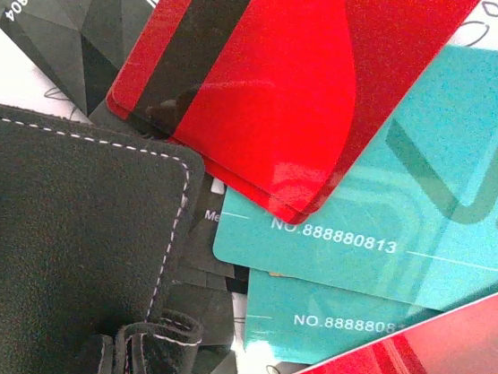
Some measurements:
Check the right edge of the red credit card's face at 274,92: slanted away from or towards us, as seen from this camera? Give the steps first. Normal (right, down, forward): x=0.11, y=0.15, z=-0.98
Result: Away
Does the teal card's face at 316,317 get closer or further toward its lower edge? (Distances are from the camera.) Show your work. Normal (right, down, forward): x=0.11, y=0.18, z=-0.98
Result: Further
